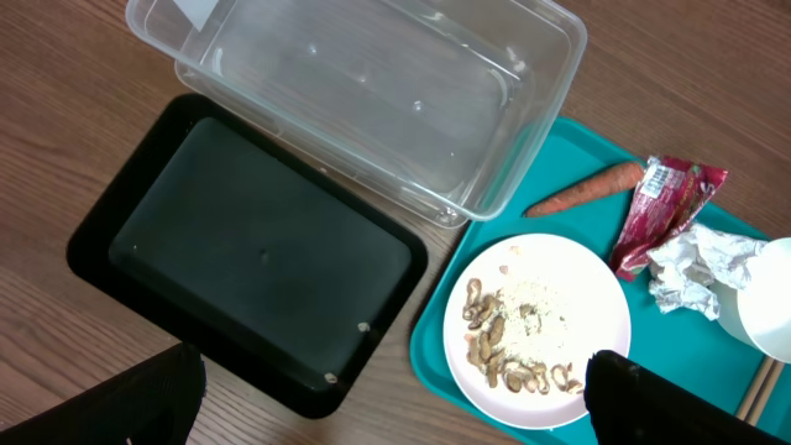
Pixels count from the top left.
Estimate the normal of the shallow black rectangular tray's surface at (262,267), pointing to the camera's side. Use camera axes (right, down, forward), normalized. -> [0.09, -0.06, -0.99]
